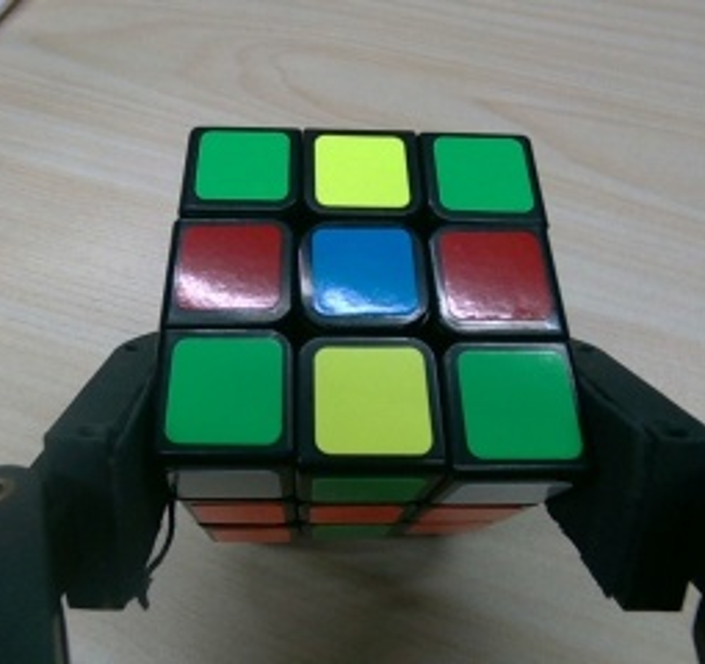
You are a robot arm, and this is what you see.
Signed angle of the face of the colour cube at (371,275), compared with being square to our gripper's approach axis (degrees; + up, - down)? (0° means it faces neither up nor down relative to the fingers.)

45

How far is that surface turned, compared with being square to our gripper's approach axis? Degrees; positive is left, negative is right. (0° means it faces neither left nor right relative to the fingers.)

-2

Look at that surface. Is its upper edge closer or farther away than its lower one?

farther away

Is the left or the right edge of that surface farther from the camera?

right

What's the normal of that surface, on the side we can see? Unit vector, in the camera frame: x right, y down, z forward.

(0.11, -0.45, -0.89)

